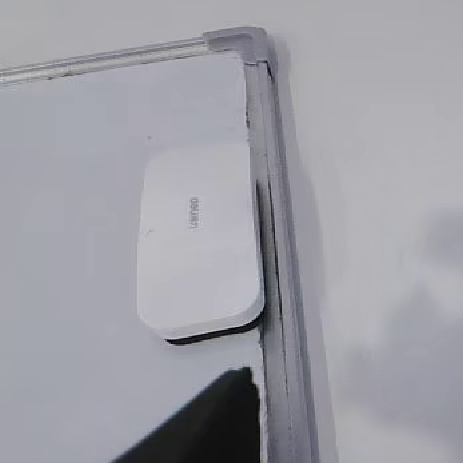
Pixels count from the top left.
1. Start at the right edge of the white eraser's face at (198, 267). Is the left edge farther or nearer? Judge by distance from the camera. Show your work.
Normal (right, down, forward): (-0.28, -0.58, -0.76)
Result: Farther.
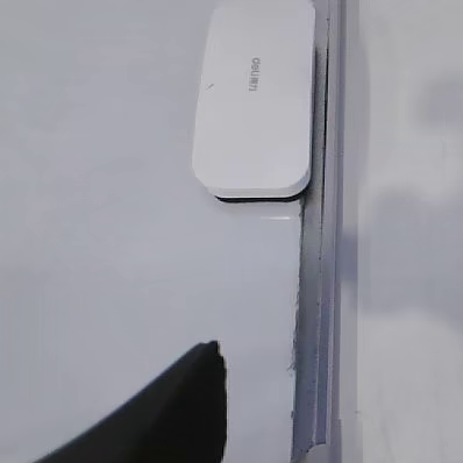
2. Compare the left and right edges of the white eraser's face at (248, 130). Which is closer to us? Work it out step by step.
Normal (right, down, forward): (-0.24, -0.37, -0.90)
Result: Right.
